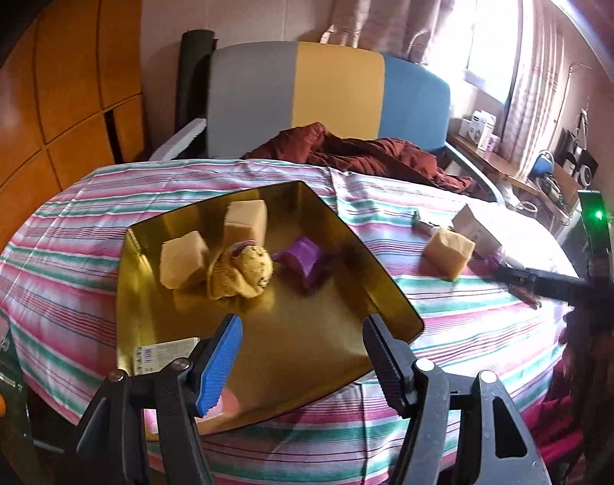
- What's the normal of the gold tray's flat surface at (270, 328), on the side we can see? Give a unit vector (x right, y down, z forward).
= (0.08, -0.71, -0.70)
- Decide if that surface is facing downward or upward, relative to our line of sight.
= upward
